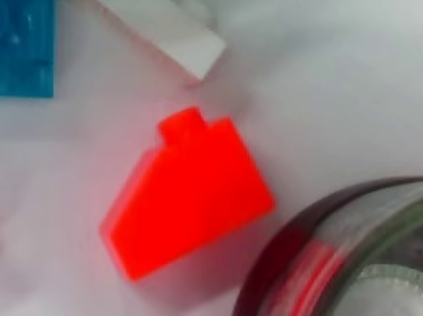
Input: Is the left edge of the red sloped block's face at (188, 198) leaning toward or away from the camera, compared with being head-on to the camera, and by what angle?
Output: 10 deg toward the camera.
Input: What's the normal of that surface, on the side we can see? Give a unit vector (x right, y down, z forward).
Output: (0.20, -0.02, -0.98)
